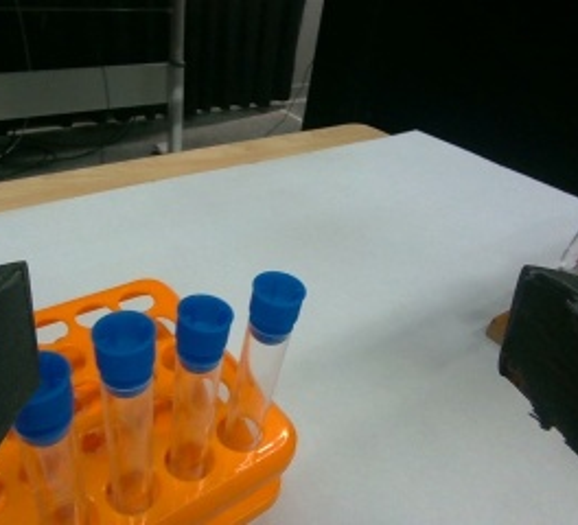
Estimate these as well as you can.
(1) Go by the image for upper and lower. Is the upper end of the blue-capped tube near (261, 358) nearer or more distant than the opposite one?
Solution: nearer
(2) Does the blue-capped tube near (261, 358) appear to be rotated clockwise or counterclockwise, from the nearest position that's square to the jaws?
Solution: CW
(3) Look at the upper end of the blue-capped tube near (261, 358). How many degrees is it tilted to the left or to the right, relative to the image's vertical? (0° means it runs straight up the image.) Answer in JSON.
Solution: {"direction": "right", "degrees": 15}
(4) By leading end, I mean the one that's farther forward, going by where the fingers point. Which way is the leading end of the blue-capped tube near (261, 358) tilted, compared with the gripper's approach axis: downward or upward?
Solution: down
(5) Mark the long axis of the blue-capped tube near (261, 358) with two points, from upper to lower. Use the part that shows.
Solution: (284, 273) and (236, 449)
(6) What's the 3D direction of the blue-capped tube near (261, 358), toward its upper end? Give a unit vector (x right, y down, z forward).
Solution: x=0.21, y=-0.80, z=-0.56
